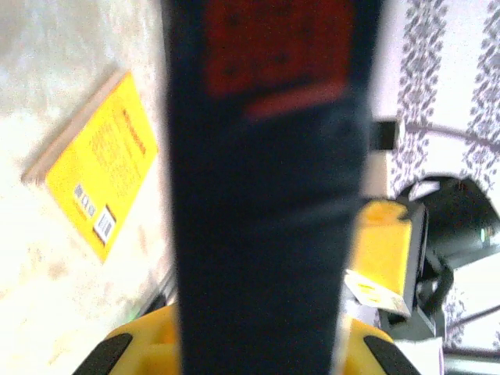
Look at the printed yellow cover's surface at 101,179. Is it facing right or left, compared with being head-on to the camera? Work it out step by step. Normal (right, down, forward): [0.99, 0.04, -0.14]
Result: right
